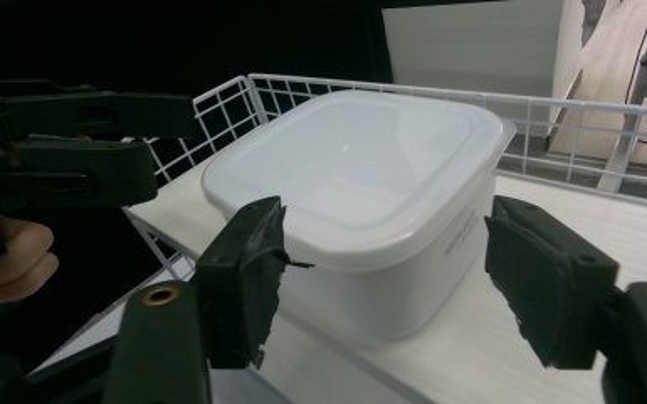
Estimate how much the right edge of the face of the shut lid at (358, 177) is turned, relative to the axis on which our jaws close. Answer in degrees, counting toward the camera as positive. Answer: 11
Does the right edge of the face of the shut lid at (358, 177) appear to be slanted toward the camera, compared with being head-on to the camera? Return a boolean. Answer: True
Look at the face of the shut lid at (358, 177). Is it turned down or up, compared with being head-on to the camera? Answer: Up.
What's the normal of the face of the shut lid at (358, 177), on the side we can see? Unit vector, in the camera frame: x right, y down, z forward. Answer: x=-0.23, y=-0.78, z=-0.58
